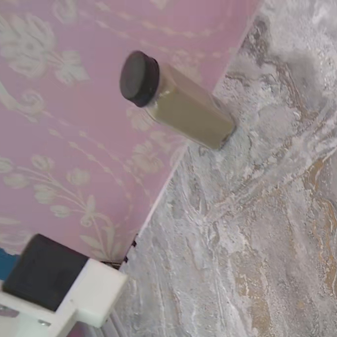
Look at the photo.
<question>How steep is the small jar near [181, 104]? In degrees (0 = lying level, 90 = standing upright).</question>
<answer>86°</answer>
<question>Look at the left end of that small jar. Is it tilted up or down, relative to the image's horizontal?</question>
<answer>up</answer>
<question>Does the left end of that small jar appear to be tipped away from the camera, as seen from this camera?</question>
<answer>no</answer>
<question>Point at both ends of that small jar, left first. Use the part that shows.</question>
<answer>[123, 65] and [229, 138]</answer>
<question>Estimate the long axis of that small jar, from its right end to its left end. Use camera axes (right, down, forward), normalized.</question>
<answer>(-0.80, -0.33, -0.50)</answer>
